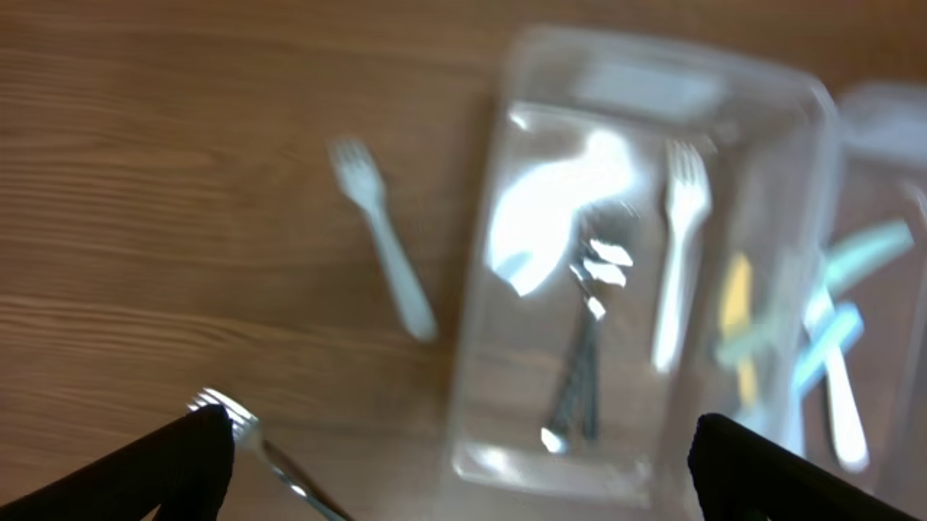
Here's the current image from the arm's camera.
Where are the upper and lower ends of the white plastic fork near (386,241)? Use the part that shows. (343,137) and (426,341)
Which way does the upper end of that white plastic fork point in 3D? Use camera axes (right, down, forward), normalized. x=-0.37, y=-0.93, z=-0.04
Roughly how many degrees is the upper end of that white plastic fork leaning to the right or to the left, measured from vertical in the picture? Left by 22 degrees.
